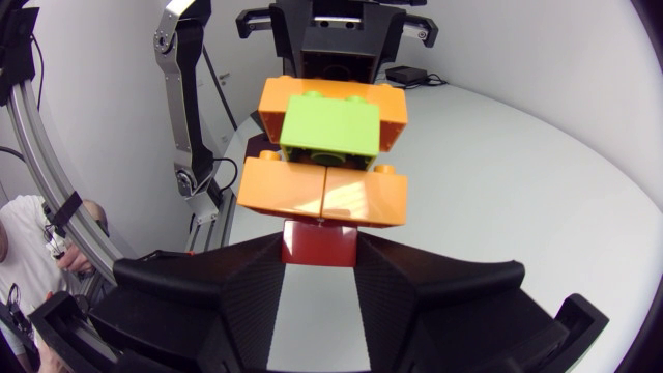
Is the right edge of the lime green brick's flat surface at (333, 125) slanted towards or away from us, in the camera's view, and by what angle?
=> 0°
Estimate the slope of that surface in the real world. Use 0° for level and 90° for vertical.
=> 50°
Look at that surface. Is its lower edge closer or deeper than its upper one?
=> closer
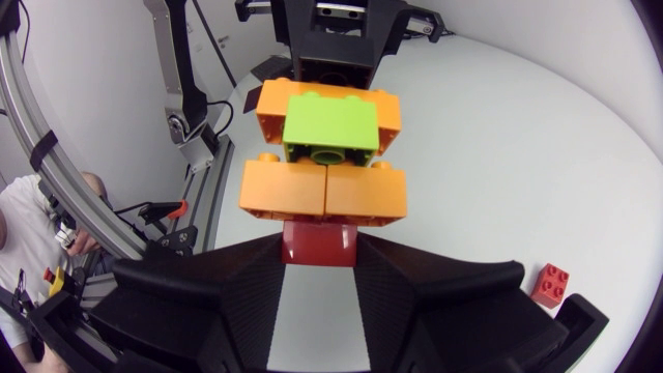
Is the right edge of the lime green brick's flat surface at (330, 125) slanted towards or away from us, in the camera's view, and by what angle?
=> away from us by 5°
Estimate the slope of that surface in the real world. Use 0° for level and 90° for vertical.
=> 38°
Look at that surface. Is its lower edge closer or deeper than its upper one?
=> closer
